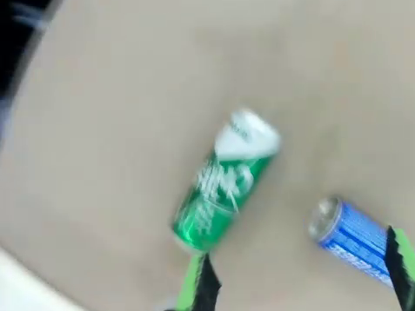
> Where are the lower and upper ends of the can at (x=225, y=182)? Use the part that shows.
(x=188, y=247) and (x=263, y=118)
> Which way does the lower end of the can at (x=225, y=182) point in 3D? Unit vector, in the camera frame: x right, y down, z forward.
(-0.49, 0.85, 0.19)
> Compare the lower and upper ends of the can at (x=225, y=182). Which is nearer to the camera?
Upper
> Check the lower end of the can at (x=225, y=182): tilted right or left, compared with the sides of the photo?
Left
